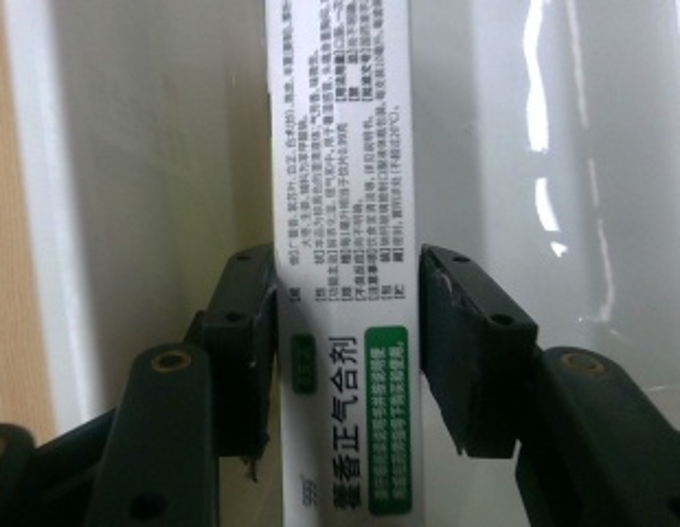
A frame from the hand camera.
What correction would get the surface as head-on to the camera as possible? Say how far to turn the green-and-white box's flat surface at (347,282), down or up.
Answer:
turn it 5° up
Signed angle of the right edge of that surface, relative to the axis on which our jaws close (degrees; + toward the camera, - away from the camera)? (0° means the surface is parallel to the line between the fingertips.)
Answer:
6
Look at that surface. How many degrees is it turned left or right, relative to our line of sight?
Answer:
1° right
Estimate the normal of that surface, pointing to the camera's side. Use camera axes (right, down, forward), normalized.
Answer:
[-0.01, 0.04, -1.00]
